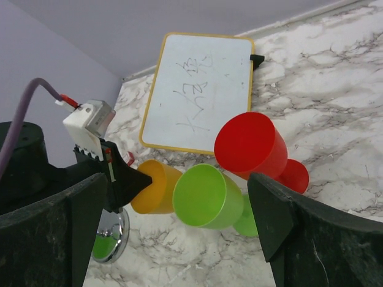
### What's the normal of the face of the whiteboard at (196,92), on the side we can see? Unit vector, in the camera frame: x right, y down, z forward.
x=-0.03, y=-0.39, z=-0.92

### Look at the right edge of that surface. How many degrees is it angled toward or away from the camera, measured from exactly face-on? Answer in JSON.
{"direction": "toward", "degrees": 1}

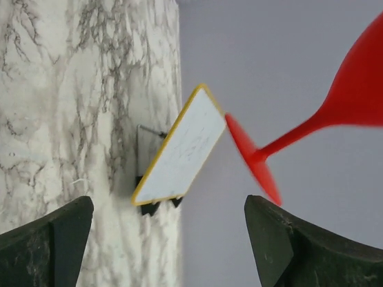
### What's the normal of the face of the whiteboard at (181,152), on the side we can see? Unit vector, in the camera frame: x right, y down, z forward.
x=0.82, y=0.50, z=-0.28

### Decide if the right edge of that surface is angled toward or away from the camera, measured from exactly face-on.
Away.

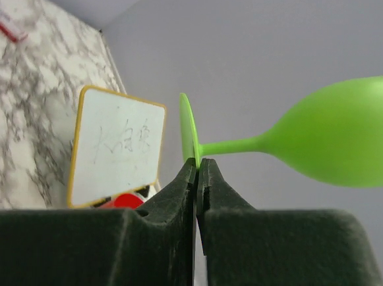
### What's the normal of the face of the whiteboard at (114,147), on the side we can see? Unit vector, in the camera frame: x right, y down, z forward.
x=0.92, y=0.15, z=-0.35

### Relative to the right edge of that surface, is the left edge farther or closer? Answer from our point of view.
Closer.

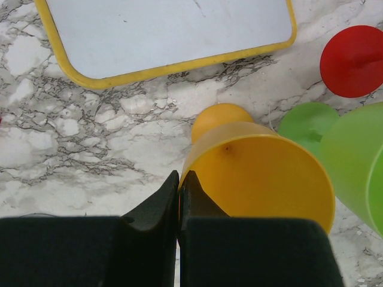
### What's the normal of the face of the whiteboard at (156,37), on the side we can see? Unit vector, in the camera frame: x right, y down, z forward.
x=0.45, y=-0.04, z=-0.89

